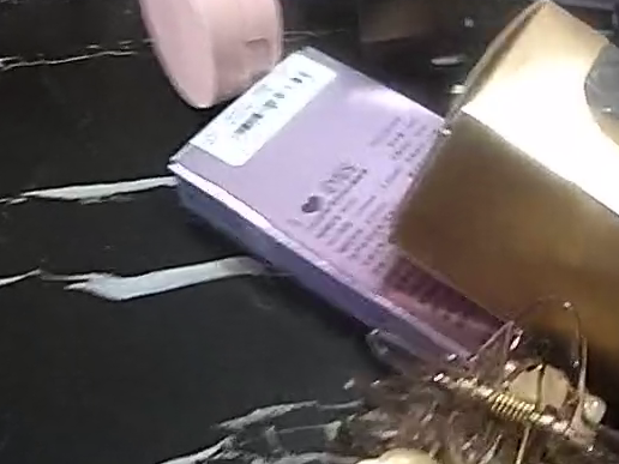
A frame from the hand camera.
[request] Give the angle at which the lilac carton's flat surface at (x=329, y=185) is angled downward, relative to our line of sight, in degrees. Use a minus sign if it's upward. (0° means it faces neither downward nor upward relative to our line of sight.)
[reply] -37
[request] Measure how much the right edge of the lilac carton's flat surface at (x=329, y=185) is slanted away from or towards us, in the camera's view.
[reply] towards by 2 degrees
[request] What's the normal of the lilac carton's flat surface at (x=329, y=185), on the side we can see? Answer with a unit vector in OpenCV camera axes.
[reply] [-0.05, -0.55, -0.83]
